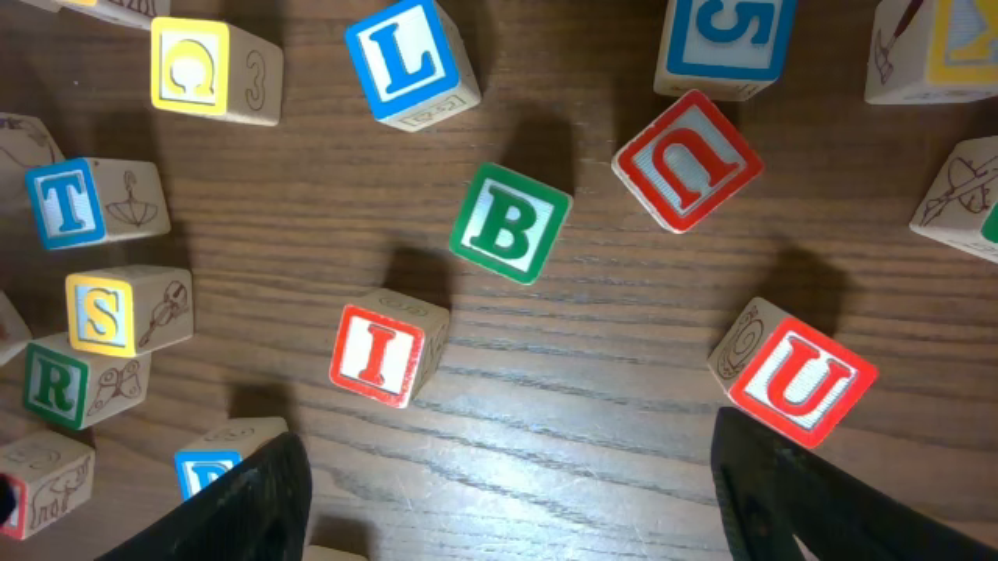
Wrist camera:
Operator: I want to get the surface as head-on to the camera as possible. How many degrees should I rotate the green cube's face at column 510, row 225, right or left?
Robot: turn it right by 10°
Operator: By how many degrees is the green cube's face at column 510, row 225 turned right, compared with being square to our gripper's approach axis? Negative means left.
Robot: -11
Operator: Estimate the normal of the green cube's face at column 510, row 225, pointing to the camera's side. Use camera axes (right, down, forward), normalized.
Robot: x=-0.19, y=0.16, z=-0.97
